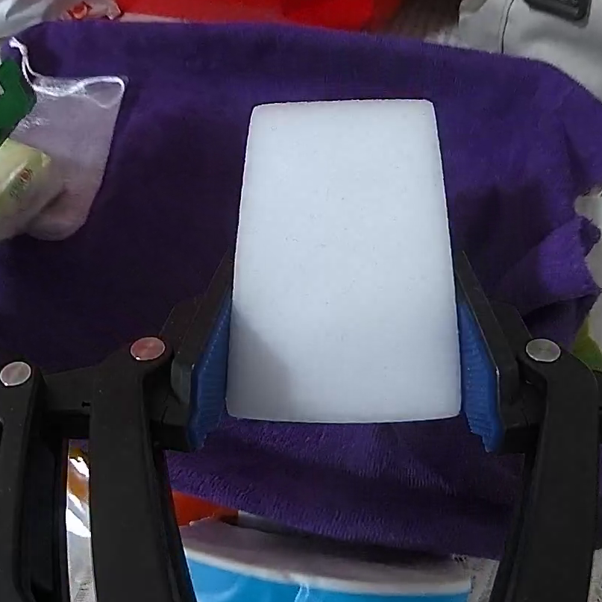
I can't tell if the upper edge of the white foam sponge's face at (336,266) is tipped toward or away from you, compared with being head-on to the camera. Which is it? Away
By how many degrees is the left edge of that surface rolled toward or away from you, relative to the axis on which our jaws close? 5° away
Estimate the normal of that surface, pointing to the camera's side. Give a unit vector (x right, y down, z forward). [-0.18, -0.20, -0.96]
